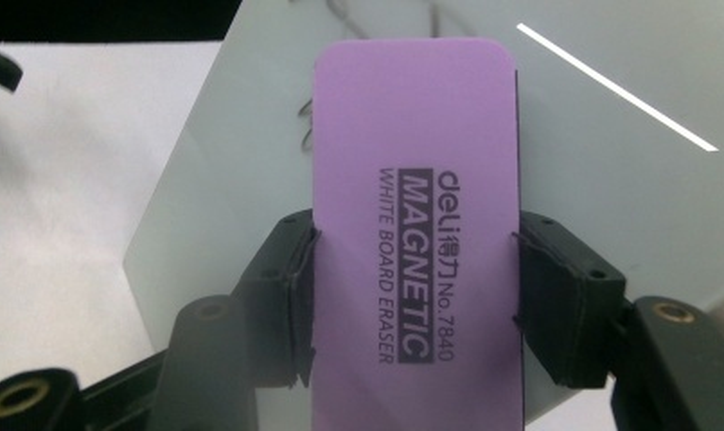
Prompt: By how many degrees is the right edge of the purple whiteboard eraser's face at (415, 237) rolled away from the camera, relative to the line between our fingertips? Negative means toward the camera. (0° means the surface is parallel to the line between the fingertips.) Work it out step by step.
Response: Normal (right, down, forward): (-0.13, -0.02, -0.99)
Line between the fingertips: (1.00, 0.01, -0.04)
Result: -5

